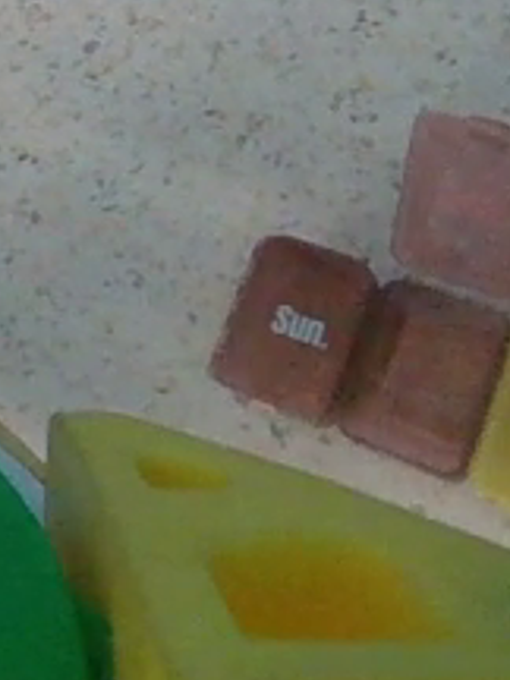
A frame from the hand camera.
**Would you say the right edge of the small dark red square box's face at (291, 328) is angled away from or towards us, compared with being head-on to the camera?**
towards

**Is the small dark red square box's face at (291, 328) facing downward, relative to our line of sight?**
no

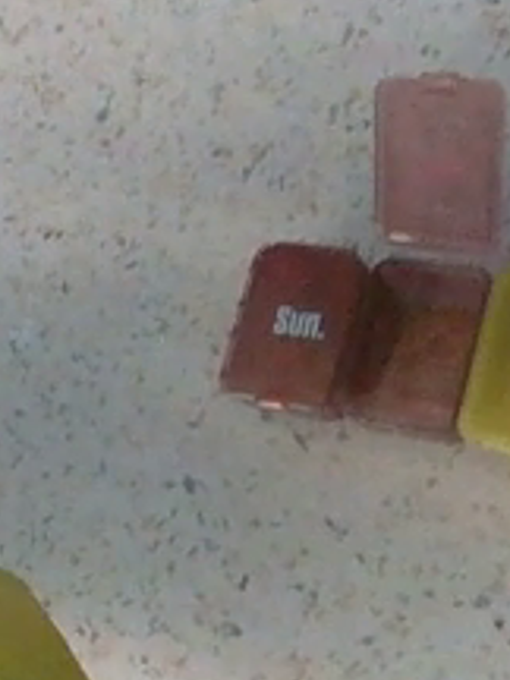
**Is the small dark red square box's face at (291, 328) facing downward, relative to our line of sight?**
no

